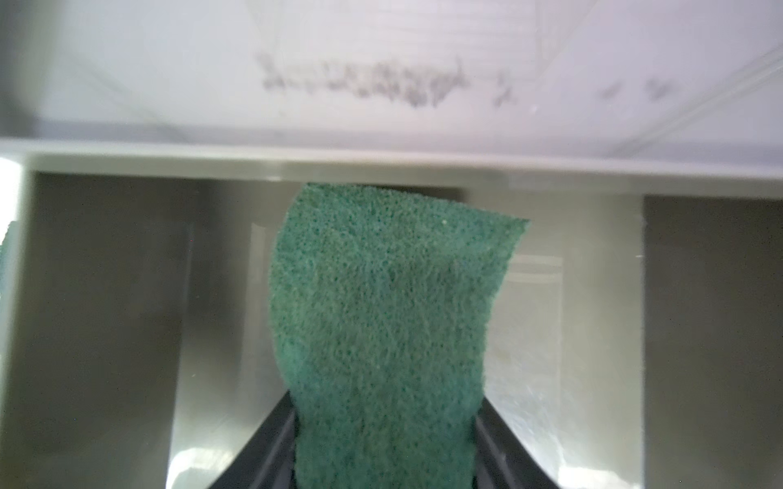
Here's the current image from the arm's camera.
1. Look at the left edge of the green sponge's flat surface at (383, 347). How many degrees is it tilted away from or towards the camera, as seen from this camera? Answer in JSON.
{"direction": "away", "degrees": 3}
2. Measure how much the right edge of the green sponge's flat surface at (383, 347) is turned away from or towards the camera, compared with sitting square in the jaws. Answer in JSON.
{"direction": "towards", "degrees": 2}
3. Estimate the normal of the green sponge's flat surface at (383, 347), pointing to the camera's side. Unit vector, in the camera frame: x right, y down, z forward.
[-0.02, -0.02, -1.00]
